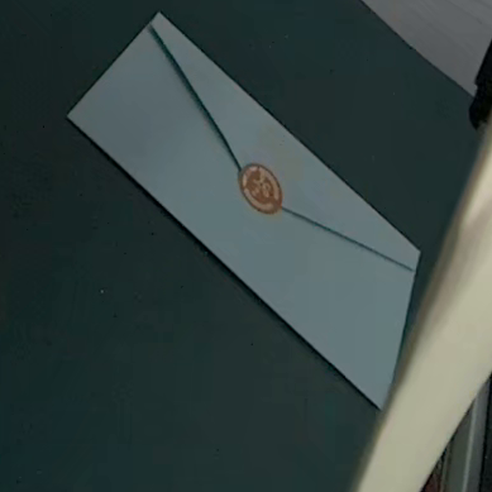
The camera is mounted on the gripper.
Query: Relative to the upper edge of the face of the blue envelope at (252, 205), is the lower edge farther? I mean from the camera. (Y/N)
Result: N
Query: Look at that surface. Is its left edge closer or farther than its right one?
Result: closer
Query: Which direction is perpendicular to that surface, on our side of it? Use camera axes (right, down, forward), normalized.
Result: x=0.55, y=-0.48, z=-0.68
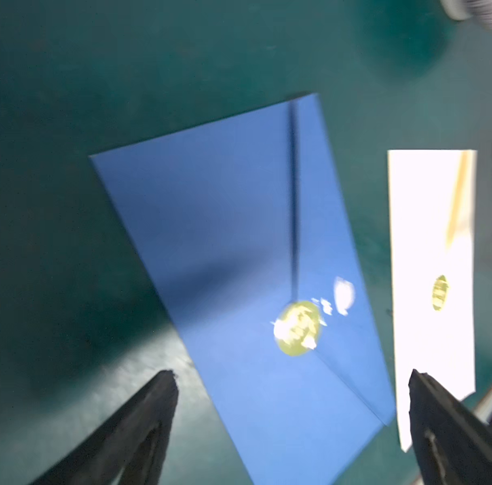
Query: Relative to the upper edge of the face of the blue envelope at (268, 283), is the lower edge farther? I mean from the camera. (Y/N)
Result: Y
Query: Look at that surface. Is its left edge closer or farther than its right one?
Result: closer
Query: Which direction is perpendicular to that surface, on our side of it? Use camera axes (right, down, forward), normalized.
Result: x=0.37, y=0.10, z=-0.92
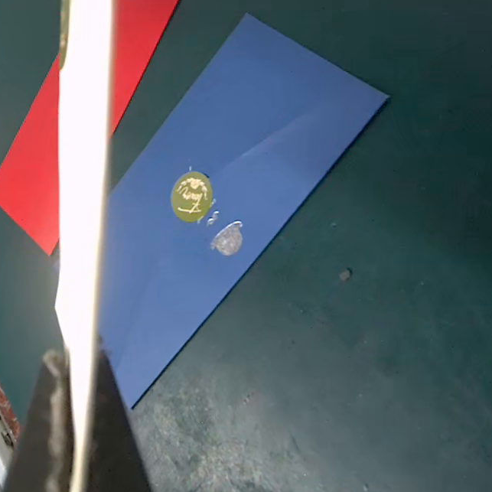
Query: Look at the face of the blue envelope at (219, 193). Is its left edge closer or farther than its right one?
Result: farther
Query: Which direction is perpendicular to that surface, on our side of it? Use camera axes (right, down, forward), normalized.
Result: x=-0.41, y=-0.21, z=-0.89
